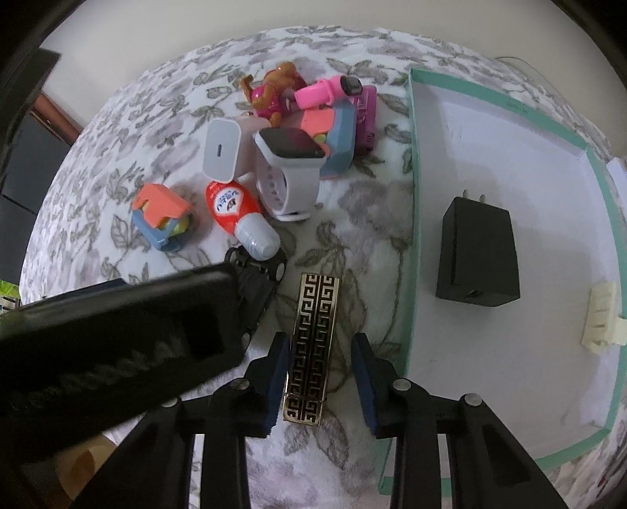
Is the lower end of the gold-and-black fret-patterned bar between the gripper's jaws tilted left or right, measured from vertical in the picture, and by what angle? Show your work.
Ends: lower column 301, row 424; upper column 319, row 273
Result: 7° left.

